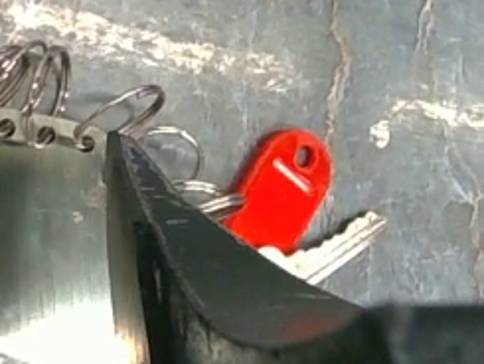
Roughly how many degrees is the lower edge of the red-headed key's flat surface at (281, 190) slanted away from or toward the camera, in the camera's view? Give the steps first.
Normal (right, down, forward): (0.50, 0.07, -0.86)
Result: 5° away from the camera

